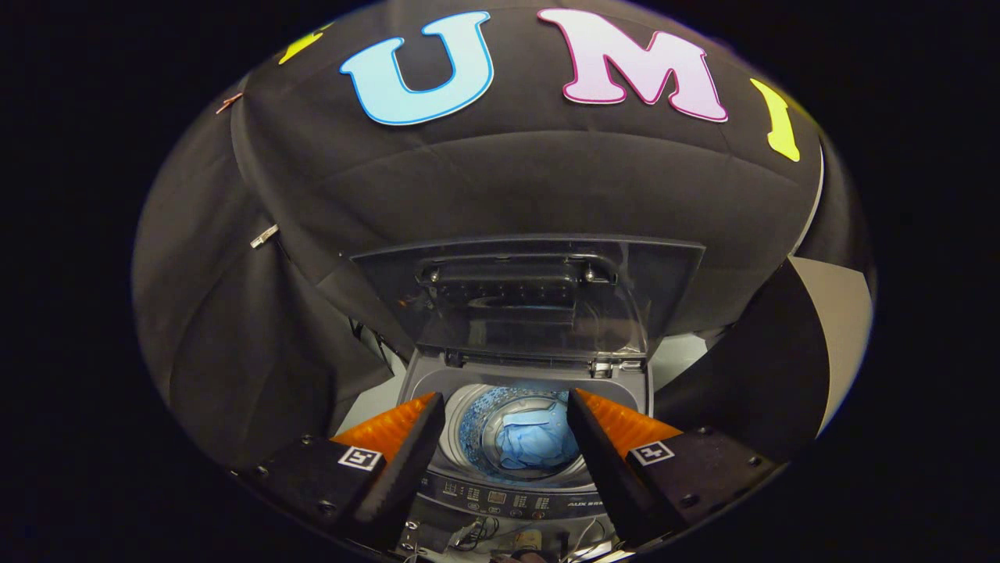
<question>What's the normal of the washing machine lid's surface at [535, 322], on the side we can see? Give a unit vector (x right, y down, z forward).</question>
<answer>x=-0.22, y=0.68, z=-0.70</answer>
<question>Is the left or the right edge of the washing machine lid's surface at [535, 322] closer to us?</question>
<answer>right</answer>
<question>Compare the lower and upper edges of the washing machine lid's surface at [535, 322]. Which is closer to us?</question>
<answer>upper</answer>
